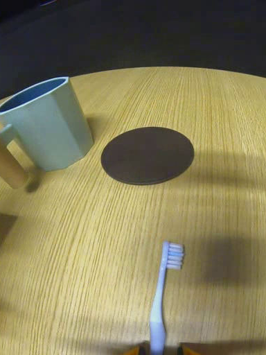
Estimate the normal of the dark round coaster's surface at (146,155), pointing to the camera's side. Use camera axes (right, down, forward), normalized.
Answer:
x=-0.17, y=-0.65, z=-0.74
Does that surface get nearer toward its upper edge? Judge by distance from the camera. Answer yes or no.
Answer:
no
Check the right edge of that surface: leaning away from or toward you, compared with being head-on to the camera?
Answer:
toward me
